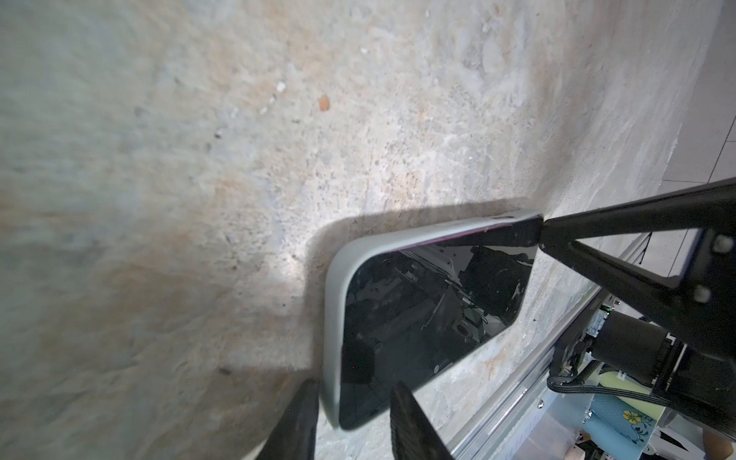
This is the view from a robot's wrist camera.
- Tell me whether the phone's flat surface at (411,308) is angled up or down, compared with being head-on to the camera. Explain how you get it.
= Normal (right, down, forward): (0.62, 0.25, -0.75)
Result: Down
